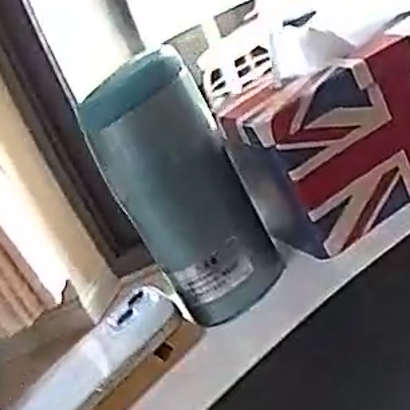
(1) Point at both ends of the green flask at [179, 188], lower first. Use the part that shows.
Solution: [247, 309] and [119, 65]
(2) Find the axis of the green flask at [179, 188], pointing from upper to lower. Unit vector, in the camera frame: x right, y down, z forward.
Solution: x=0.50, y=0.83, z=0.24
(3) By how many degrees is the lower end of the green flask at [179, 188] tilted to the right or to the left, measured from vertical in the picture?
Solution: 28° right
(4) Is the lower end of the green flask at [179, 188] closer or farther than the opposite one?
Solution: farther
